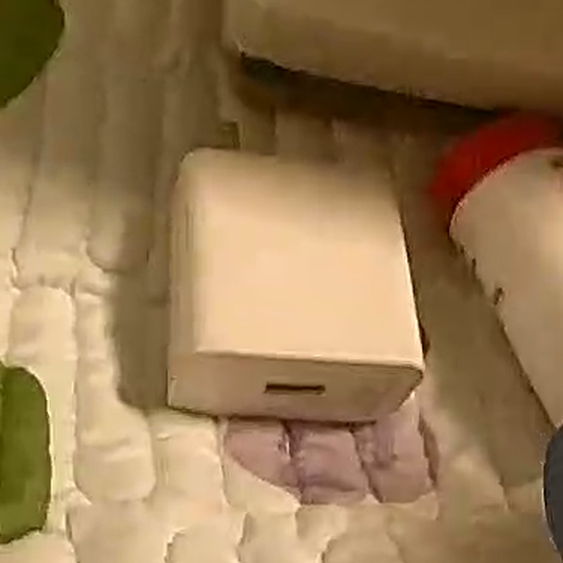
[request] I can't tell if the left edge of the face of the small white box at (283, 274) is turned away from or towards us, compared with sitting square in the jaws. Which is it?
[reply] Towards us
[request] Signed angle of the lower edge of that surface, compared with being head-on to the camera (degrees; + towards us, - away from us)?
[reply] 33
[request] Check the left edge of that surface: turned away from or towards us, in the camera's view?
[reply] Towards us
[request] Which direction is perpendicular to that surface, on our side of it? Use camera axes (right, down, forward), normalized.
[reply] [0.22, -0.53, -0.82]
